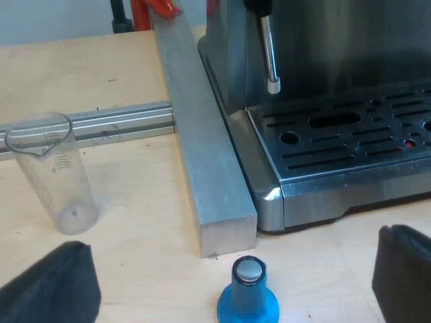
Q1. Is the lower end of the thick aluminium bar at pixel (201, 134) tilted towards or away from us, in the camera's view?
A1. towards us

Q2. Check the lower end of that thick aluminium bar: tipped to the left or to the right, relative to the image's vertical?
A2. to the right

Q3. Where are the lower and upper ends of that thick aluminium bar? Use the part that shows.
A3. (236, 252) and (163, 6)

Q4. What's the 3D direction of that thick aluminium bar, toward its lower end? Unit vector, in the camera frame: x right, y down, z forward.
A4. [0.21, 0.67, -0.71]

